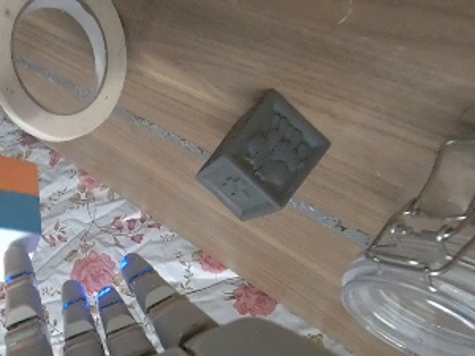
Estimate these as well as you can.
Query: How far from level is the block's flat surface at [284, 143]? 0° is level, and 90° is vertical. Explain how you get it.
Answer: Normal (right, down, forward): x=0.40, y=-0.25, z=-0.88
Up: x=-0.54, y=0.71, z=-0.45
Result: 89°.
